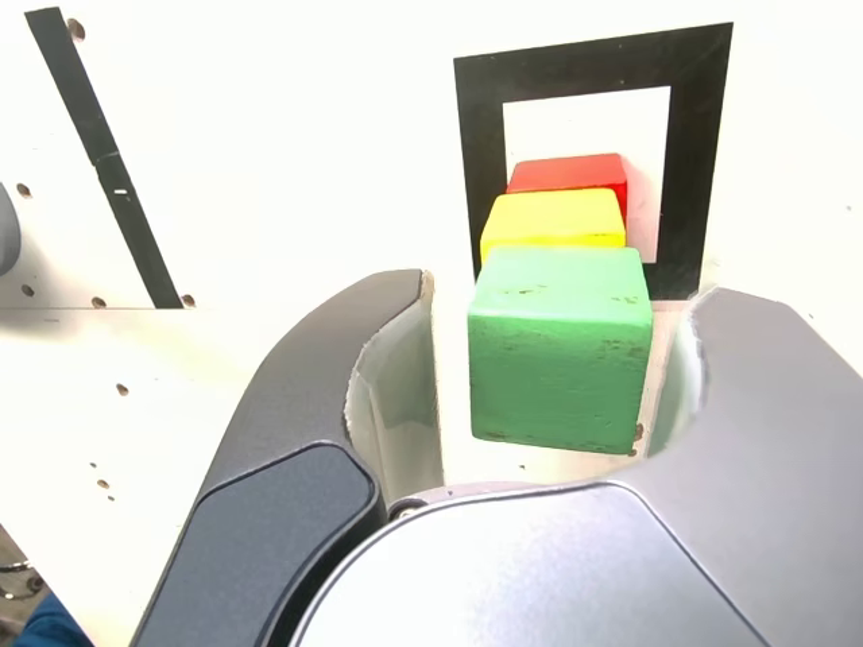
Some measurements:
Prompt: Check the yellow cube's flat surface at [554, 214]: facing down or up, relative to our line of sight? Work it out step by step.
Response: Normal (right, down, forward): (-0.14, -0.85, -0.51)
Result: up

